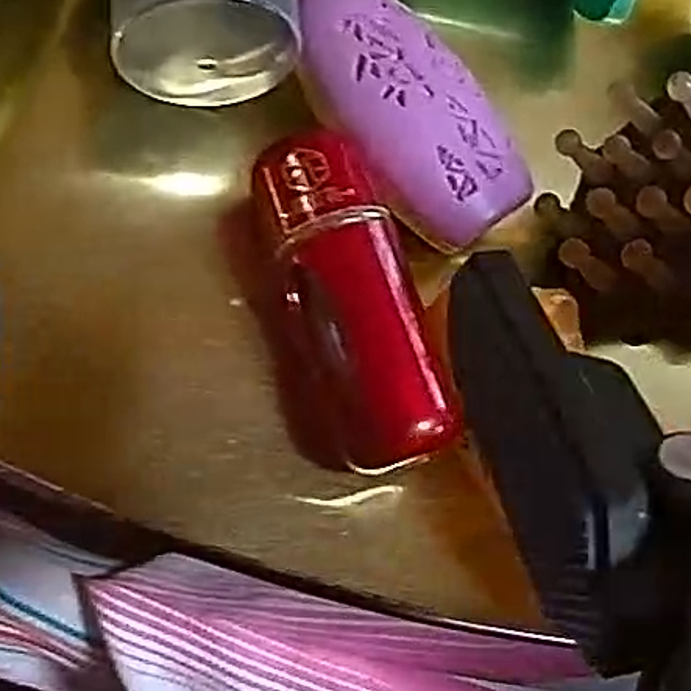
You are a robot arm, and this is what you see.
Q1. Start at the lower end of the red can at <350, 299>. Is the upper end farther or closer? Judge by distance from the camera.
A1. Farther.

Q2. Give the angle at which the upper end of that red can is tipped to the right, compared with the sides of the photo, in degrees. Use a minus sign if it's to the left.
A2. -19

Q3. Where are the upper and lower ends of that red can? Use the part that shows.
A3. <291, 135> and <407, 462>

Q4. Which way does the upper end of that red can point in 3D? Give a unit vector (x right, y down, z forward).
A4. x=-0.32, y=-0.93, z=0.19

